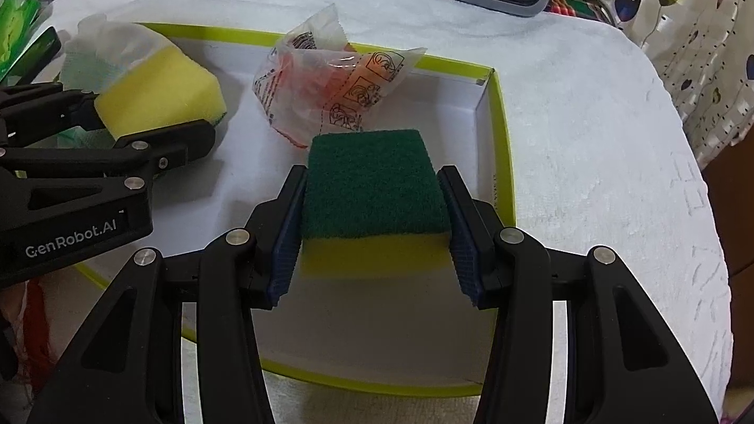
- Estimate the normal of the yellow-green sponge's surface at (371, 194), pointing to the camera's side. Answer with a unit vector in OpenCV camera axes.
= x=-0.03, y=-0.56, z=-0.83
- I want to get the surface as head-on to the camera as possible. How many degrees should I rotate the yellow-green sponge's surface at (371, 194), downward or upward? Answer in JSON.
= {"turn": "down", "degrees": 37}
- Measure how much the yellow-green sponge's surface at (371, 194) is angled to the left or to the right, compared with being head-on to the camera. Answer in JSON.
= {"direction": "left", "degrees": 3}
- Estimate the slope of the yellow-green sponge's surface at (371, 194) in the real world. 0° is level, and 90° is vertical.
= 14°
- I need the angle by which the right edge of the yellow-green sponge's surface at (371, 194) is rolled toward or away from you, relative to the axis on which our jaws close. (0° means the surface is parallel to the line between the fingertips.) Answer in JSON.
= {"direction": "toward", "degrees": 3}
